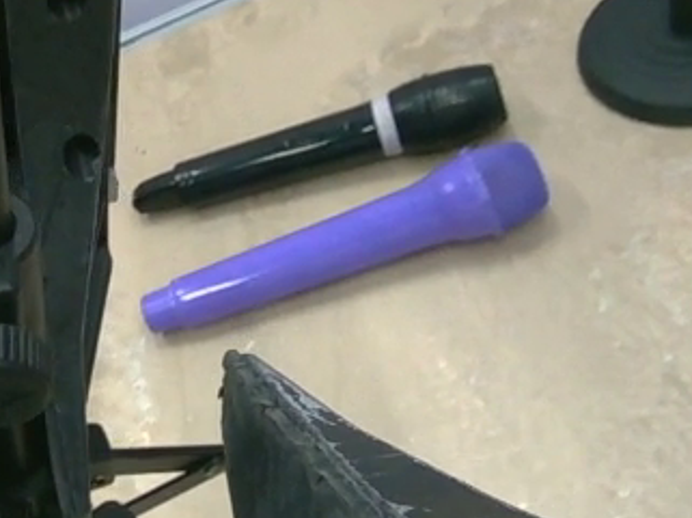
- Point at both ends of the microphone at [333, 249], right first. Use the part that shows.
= [542, 173] and [143, 317]
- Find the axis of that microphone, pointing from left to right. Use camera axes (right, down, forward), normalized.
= x=0.93, y=-0.35, z=-0.13
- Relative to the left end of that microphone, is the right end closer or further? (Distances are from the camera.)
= Closer.
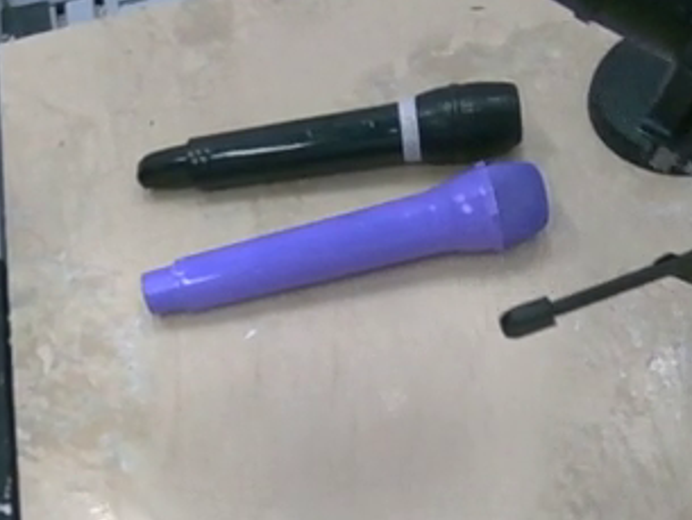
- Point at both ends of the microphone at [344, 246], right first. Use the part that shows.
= [547, 195] and [144, 296]
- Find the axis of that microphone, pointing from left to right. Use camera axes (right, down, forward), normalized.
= x=0.97, y=-0.24, z=-0.08
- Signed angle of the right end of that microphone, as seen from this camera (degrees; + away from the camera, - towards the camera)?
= -5
